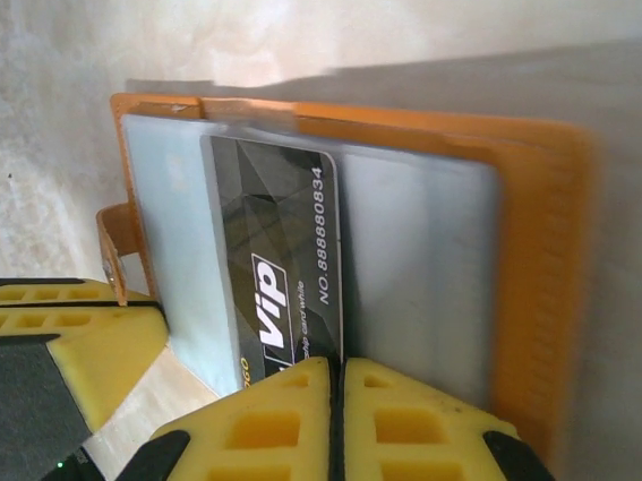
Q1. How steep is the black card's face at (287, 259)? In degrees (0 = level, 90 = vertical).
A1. 2°

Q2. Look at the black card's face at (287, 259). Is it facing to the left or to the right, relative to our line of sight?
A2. Left

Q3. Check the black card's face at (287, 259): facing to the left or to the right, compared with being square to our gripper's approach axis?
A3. Left

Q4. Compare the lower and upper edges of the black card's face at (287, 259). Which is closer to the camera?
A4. Upper

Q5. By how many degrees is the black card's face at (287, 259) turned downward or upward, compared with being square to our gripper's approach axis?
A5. 7° up

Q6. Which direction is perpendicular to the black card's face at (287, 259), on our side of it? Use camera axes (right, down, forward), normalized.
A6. x=-0.73, y=0.27, z=-0.63

